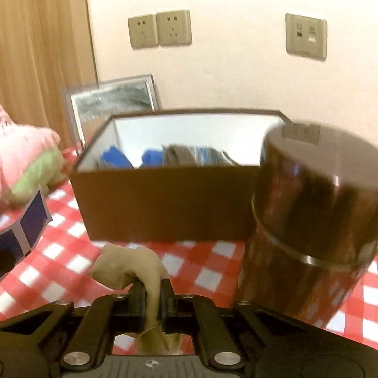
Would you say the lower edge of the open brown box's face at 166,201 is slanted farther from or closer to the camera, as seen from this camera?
farther
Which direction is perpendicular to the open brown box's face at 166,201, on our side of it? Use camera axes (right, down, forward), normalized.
[0.01, 0.56, -0.83]
